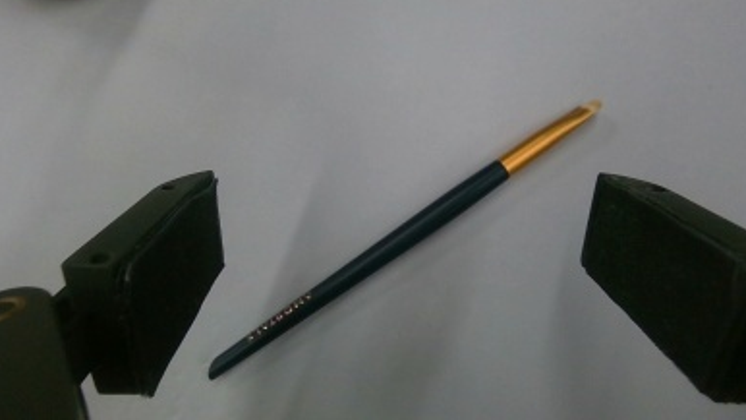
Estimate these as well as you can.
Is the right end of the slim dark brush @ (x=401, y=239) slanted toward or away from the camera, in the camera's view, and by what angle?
7° away
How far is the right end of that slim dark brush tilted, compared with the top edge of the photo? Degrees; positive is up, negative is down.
35
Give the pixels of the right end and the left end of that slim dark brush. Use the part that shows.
(x=597, y=102) and (x=207, y=373)
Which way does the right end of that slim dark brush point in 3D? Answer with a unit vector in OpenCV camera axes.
[0.82, -0.56, 0.08]
